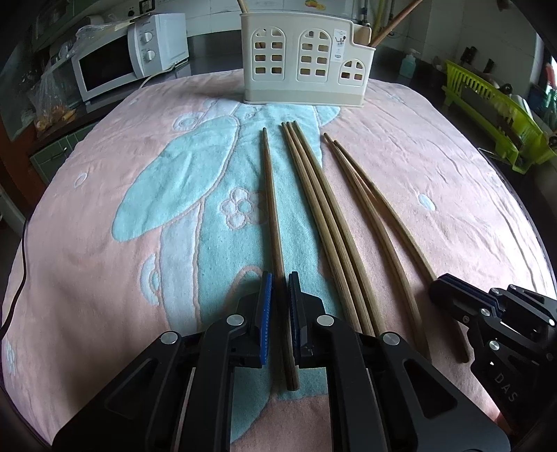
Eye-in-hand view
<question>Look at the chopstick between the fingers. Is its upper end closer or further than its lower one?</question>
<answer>Further.</answer>
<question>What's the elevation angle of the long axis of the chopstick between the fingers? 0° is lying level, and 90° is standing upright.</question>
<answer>1°.</answer>
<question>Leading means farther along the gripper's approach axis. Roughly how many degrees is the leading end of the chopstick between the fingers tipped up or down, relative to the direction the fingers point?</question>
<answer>40° up.</answer>
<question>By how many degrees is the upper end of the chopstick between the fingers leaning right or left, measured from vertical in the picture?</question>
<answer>6° left.</answer>
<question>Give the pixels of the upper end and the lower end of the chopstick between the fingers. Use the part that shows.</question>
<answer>x=264, y=128 and x=292, y=390</answer>
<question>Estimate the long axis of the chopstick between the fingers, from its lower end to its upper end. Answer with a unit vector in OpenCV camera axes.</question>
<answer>[-0.10, -0.82, 0.56]</answer>
